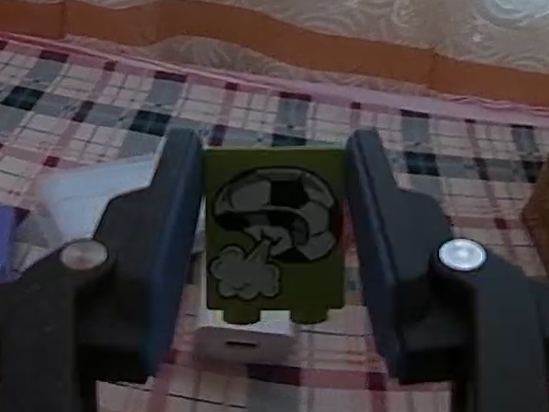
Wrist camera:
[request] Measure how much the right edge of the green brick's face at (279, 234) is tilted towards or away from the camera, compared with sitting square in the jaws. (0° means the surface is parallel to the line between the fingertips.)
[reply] 1° towards
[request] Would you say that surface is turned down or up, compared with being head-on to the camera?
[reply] Down
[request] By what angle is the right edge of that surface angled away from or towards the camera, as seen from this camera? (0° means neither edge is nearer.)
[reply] 0°
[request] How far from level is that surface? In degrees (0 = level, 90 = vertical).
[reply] 70°
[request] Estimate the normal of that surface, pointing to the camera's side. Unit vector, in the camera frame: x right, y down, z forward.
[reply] (-0.01, 0.37, -0.93)
